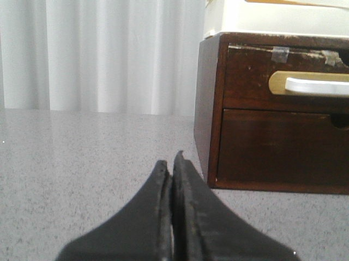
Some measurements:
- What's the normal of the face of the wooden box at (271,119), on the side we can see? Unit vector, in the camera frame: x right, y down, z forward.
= (-0.03, 0.27, -0.96)
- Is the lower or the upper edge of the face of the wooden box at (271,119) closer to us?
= upper
